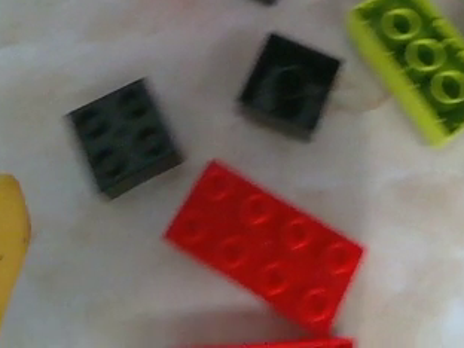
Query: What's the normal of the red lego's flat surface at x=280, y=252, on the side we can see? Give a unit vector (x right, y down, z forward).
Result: [-0.05, -0.16, -0.99]
